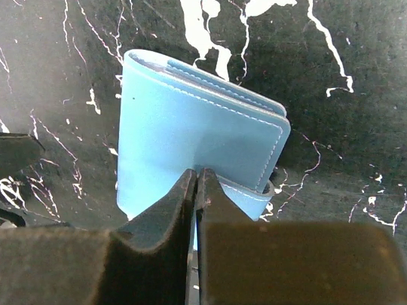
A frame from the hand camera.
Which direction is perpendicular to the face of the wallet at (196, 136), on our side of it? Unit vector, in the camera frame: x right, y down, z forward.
(-0.35, 0.56, -0.75)

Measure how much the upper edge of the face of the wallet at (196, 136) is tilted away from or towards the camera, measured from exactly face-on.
towards by 34°

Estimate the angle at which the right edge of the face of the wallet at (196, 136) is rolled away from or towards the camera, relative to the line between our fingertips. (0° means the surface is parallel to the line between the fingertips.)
towards by 20°

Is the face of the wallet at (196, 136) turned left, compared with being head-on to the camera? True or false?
true

